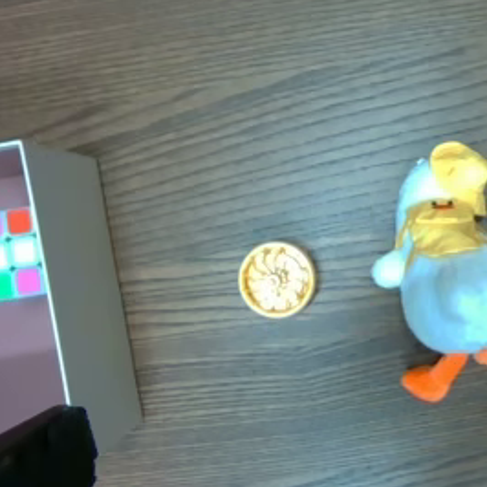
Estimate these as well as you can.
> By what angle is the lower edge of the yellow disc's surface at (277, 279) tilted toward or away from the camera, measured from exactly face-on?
away by 5°
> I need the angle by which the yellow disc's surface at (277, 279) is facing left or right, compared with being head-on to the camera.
left by 11°
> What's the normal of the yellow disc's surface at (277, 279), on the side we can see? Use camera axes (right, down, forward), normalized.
x=-0.24, y=0.03, z=-0.97
